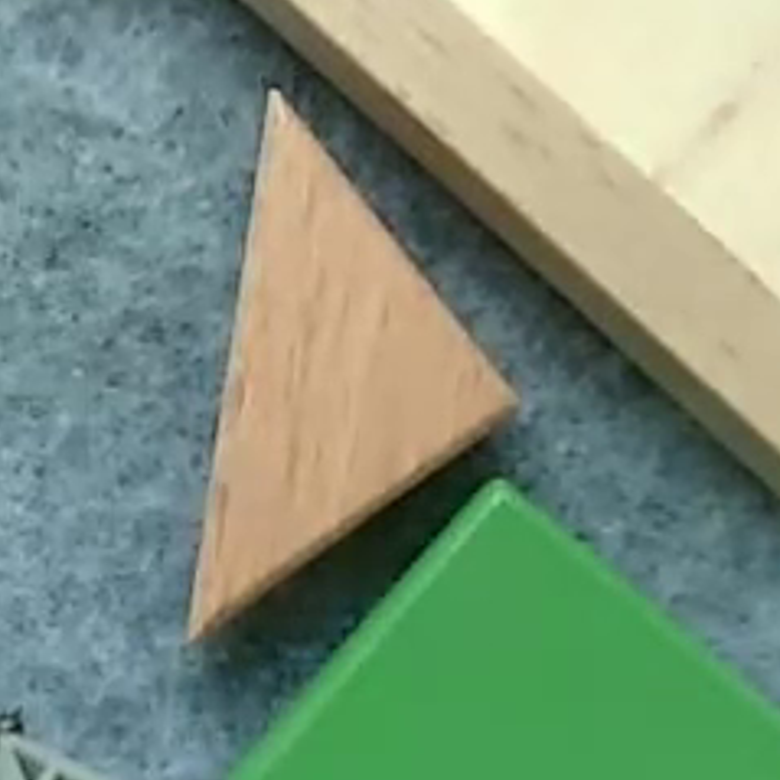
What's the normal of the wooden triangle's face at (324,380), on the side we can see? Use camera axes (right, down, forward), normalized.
x=0.11, y=-0.17, z=-0.98

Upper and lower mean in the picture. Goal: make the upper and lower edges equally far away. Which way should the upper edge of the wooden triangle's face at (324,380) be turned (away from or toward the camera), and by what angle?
Turn it toward the camera by 10°.

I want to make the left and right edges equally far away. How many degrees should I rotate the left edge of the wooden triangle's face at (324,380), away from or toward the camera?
Turn it away from the camera by 4°.

